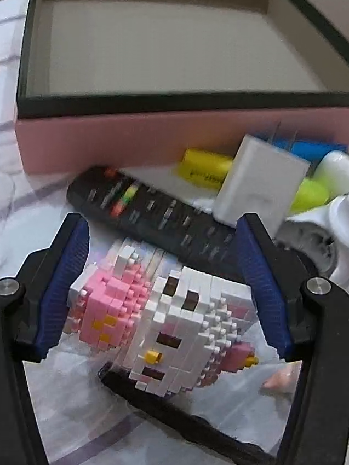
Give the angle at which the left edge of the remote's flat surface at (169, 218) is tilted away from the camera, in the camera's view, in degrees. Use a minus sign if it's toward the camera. -15
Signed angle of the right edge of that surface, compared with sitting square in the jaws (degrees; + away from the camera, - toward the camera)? 10
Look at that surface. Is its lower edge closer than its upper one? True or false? True.
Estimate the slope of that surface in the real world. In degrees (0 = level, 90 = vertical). 4°.
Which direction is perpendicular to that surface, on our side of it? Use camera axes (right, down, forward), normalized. [0.23, -0.48, -0.85]
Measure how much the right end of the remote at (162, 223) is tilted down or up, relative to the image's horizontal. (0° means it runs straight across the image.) 26° down.
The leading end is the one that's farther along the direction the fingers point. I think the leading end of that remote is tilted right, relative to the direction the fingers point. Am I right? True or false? False.
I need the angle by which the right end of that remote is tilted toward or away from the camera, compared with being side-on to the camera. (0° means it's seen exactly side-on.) 3° toward the camera.
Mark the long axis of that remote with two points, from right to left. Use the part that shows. (253, 265) and (73, 177)
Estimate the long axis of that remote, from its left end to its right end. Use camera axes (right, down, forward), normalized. [0.90, 0.44, 0.00]
